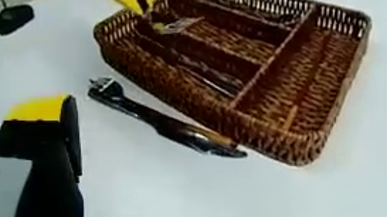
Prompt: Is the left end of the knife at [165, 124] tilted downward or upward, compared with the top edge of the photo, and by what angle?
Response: 25° up

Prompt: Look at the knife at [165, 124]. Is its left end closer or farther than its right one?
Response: farther

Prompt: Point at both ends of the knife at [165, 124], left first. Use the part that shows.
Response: [89, 83] and [245, 156]

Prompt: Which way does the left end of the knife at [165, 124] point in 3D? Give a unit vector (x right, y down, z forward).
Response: x=-0.86, y=-0.34, z=0.38

